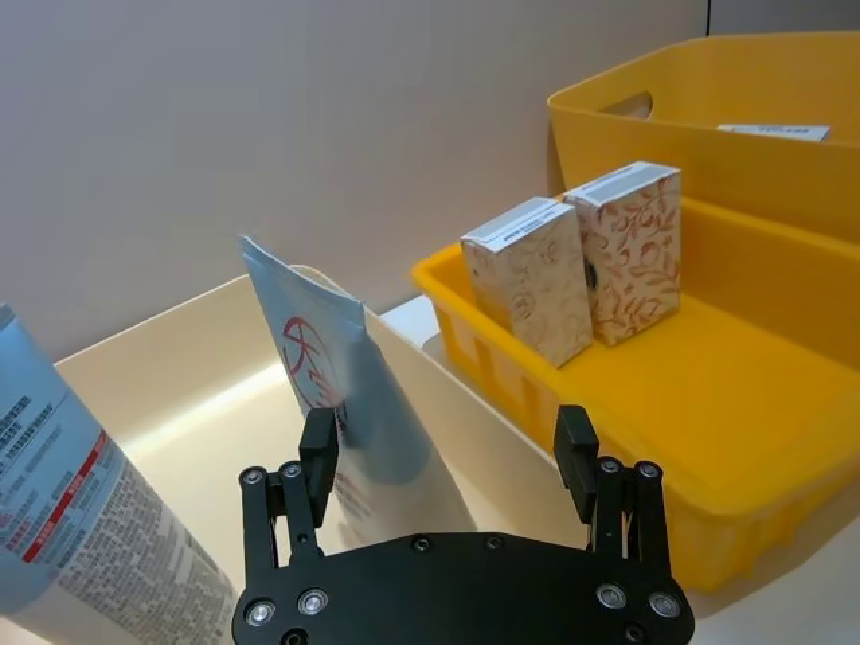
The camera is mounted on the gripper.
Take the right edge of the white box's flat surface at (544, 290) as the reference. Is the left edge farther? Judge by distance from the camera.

no

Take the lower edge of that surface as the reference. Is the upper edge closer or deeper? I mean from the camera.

closer

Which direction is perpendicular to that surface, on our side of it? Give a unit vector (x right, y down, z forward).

(0.53, 0.33, -0.78)

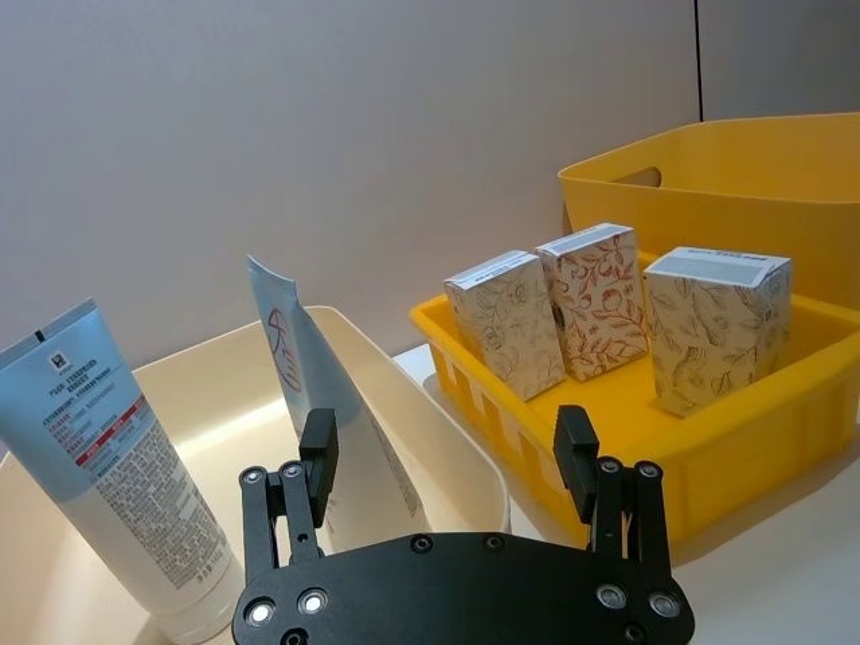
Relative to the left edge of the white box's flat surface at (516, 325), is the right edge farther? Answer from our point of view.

yes

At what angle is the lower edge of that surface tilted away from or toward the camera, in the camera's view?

away by 16°

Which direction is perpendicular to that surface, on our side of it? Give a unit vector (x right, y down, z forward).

(0.41, 0.22, -0.88)

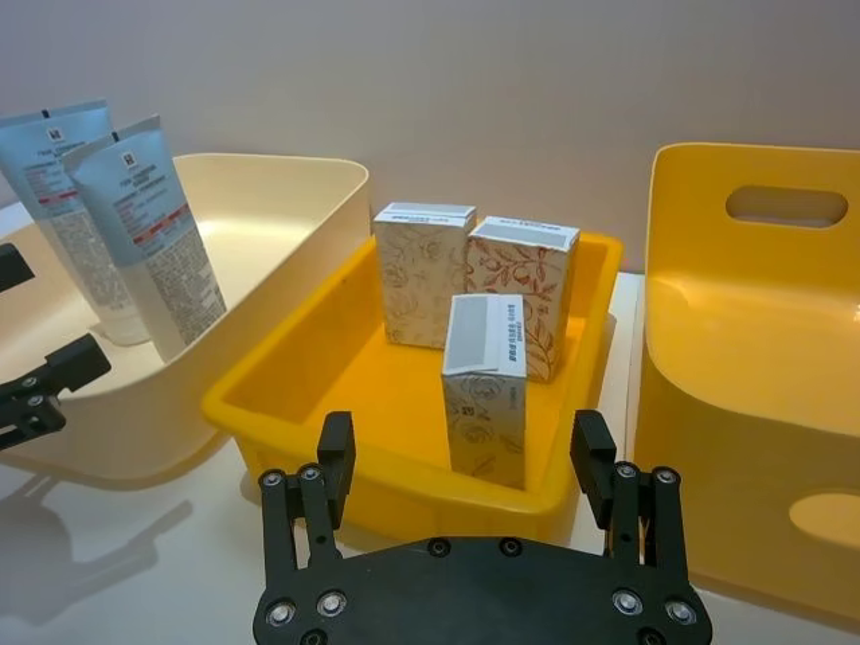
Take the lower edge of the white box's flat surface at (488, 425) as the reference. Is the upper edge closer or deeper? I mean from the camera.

closer

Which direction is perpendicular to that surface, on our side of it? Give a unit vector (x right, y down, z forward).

(-0.16, 0.60, -0.78)

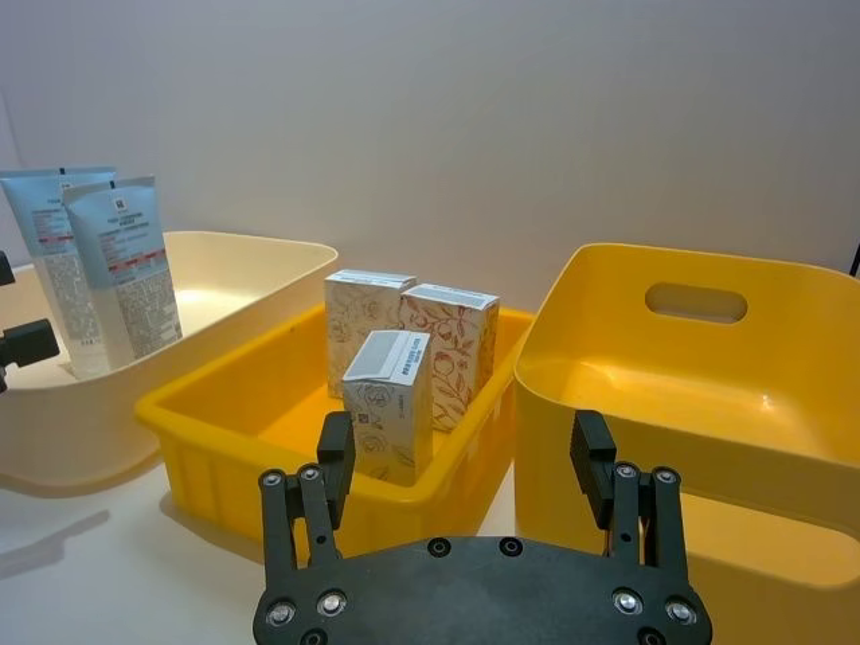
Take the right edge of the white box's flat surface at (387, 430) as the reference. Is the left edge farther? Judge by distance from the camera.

yes

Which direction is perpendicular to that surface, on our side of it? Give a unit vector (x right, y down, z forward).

(-0.21, 0.39, -0.90)

